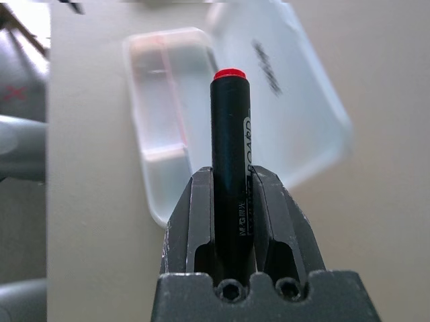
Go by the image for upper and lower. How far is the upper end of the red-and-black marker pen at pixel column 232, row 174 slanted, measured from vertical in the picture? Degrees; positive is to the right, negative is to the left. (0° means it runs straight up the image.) -2
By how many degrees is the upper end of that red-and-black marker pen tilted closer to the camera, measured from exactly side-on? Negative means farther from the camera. -5
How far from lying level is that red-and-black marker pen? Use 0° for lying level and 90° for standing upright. 16°.
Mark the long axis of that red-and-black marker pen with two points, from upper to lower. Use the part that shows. column 229, row 68 and column 236, row 284
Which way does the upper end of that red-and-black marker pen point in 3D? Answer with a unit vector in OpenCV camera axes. [-0.02, -0.99, 0.13]
